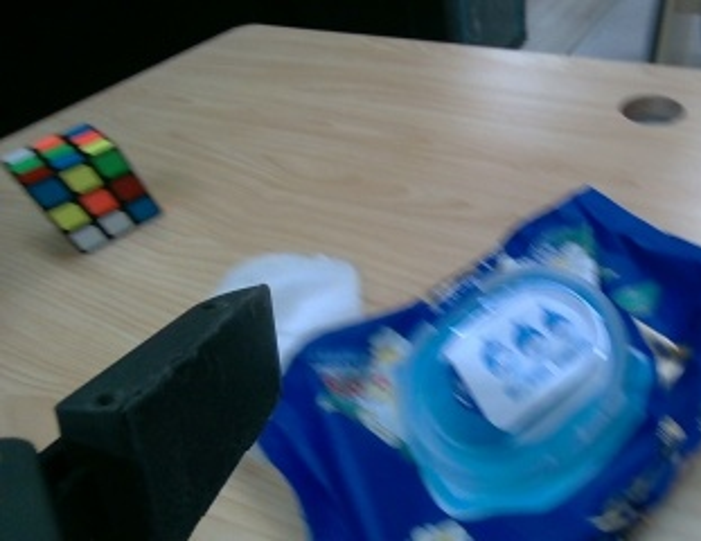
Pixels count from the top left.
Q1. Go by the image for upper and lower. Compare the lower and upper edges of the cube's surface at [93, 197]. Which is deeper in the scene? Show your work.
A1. Normal (right, down, forward): [0.50, 0.37, -0.78]
Result: the lower edge

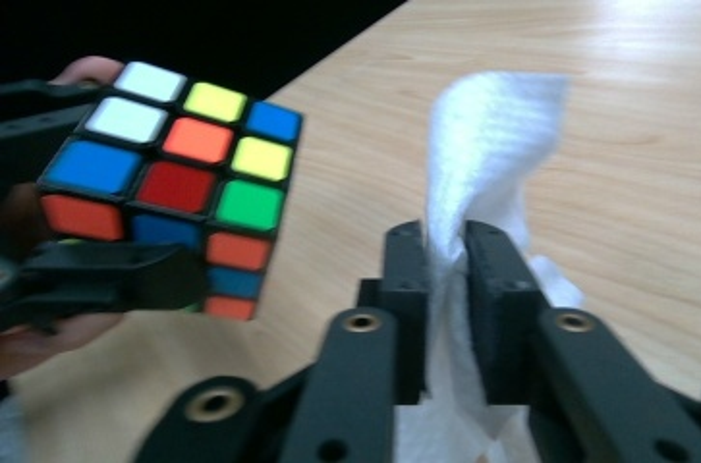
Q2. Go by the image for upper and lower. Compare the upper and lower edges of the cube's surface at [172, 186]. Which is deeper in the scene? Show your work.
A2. Normal (right, down, forward): [0.30, -0.50, -0.81]
Result: the upper edge

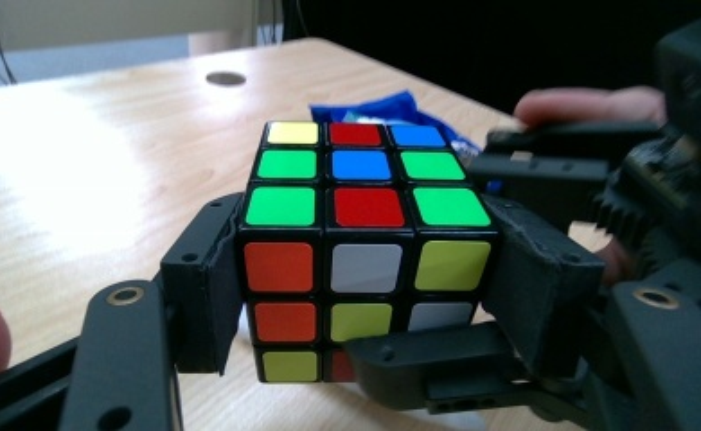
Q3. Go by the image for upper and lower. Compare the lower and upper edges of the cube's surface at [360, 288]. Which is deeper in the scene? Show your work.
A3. Normal (right, down, forward): [0.07, 0.53, -0.84]
Result: the lower edge

